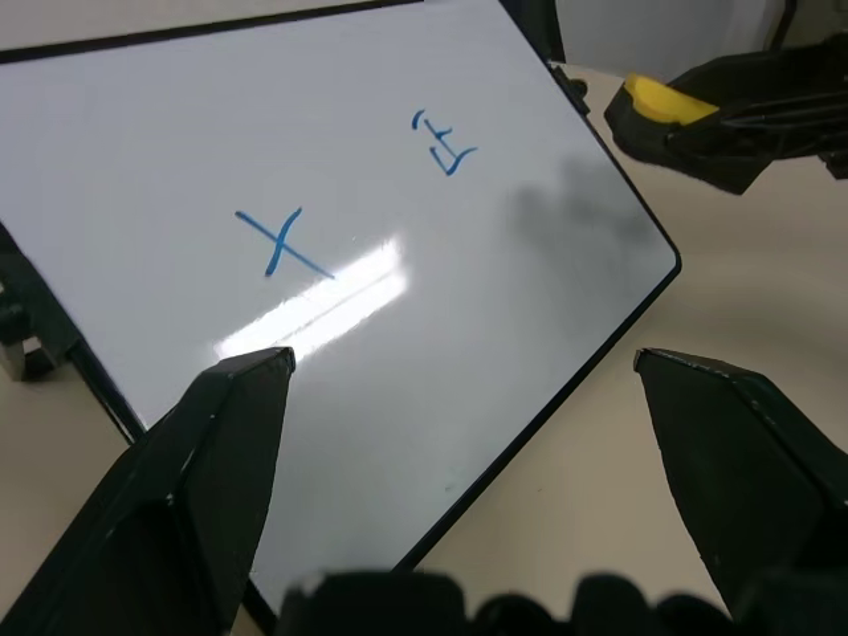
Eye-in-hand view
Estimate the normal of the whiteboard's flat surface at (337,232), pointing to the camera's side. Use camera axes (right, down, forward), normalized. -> x=0.48, y=-0.35, z=-0.80
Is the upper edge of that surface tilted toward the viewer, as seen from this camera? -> No.
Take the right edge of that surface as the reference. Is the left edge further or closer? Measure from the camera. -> Closer.
